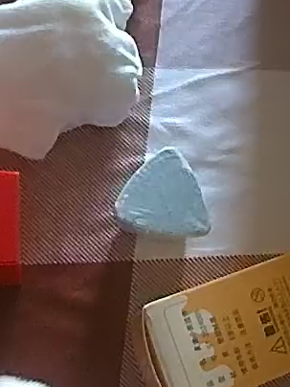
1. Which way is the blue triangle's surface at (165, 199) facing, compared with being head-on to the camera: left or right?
right
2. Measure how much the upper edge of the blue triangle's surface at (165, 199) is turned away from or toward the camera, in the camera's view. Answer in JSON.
{"direction": "away", "degrees": 19}
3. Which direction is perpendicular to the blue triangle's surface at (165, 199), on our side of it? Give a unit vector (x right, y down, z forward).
(0.22, -0.33, -0.92)
